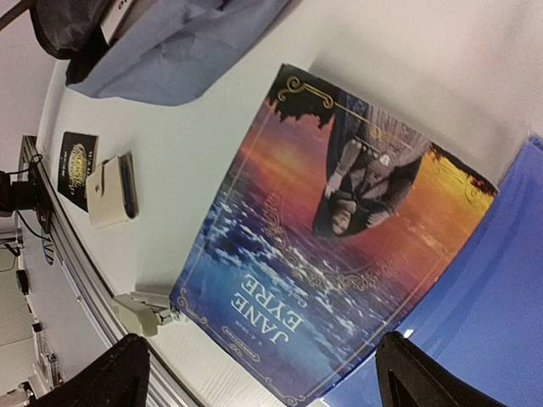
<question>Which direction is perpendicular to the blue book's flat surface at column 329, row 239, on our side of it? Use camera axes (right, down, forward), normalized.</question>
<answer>[-0.48, 0.08, -0.87]</answer>
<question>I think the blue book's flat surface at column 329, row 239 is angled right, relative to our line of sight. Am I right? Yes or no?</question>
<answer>no</answer>
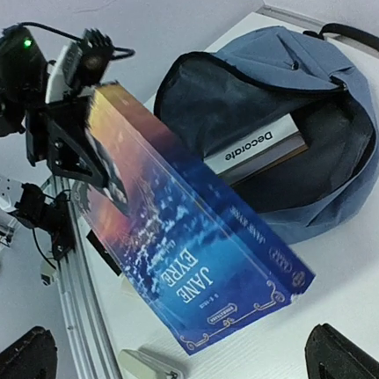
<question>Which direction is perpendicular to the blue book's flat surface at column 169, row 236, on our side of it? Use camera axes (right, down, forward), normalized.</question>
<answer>[-0.61, 0.30, -0.73]</answer>
